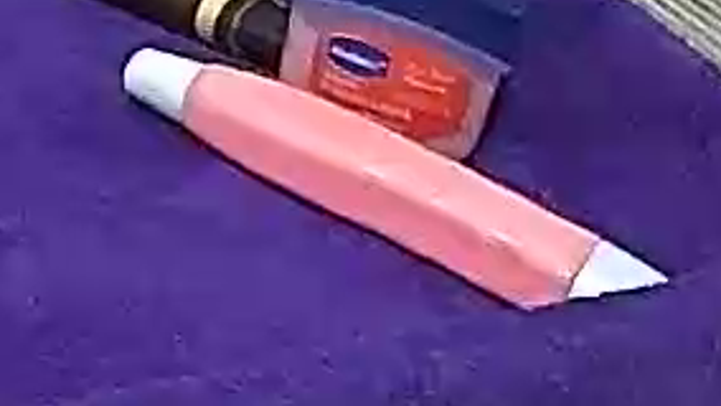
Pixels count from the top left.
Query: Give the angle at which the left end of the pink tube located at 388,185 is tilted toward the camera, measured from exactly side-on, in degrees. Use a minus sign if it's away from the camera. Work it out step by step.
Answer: Ends: left 124,73; right 643,316
Axis, right to left (right, down, forward): x=-0.89, y=-0.40, z=0.24
Result: -13
